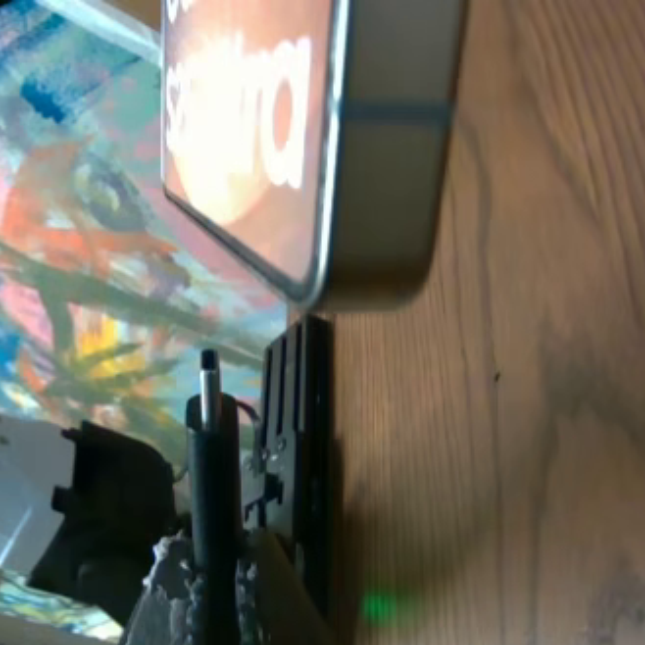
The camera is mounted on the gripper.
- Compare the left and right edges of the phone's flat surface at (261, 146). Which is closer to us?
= right
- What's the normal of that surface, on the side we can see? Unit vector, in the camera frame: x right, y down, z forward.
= x=-0.93, y=0.02, z=-0.37
